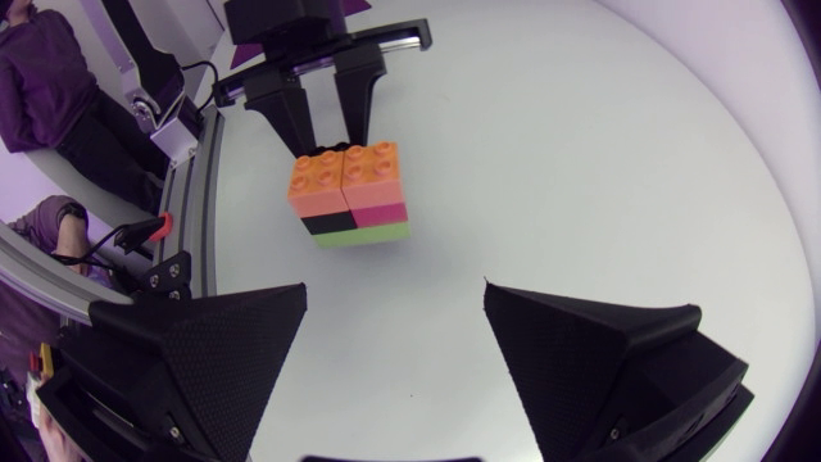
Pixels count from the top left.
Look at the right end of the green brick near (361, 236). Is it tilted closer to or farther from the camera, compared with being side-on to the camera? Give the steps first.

Ends: right (409, 230); left (314, 242)
Axis, left to right (right, down, forward): [0.99, -0.13, -0.09]
Result: Closer

